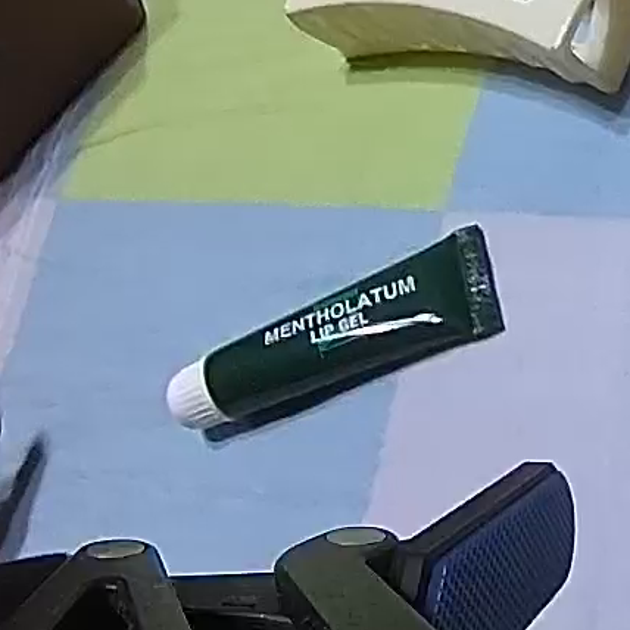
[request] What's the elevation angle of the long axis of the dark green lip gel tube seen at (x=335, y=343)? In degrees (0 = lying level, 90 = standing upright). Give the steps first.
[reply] Ends: right (x=498, y=268); left (x=174, y=419)
Axis, left to right (right, down, forward): [0.85, -0.39, -0.35]
Up: [-0.59, -0.35, -0.72]
Result: 7°.
